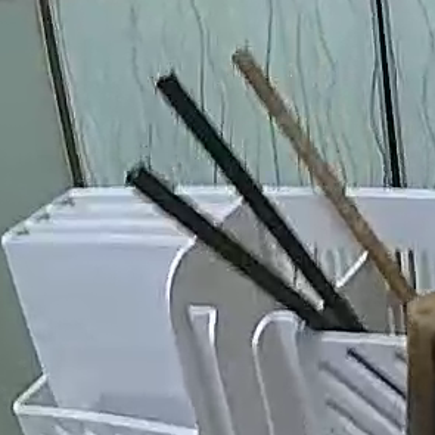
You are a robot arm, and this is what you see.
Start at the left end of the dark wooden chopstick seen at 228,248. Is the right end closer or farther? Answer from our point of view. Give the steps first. Ends: right 325,327; left 130,170
Axis, left to right (right, down, forward): (0.72, 0.60, 0.35)
Result: farther
